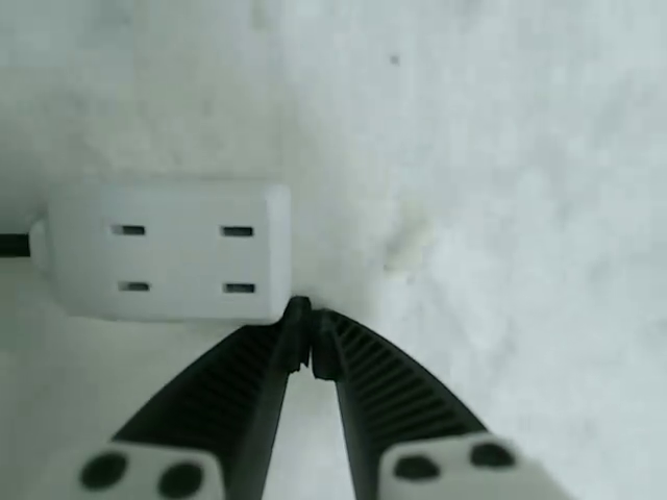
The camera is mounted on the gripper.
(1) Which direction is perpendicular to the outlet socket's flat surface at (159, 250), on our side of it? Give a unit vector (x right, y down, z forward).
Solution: [-0.07, 0.25, -0.97]
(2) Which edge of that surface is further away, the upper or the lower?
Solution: lower
